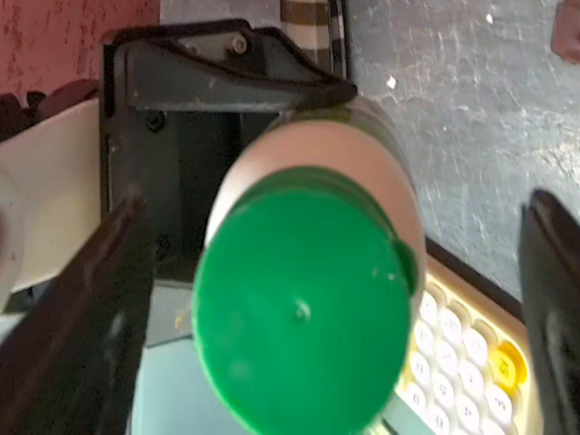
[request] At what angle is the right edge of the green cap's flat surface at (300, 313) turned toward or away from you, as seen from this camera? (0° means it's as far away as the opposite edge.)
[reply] 5° toward me.
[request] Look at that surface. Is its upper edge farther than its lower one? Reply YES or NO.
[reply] NO
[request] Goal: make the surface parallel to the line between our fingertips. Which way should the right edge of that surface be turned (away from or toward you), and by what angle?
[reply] Turn it 3° away from me.
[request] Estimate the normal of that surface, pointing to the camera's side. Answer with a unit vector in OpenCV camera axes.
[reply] [-0.10, 0.21, -0.97]
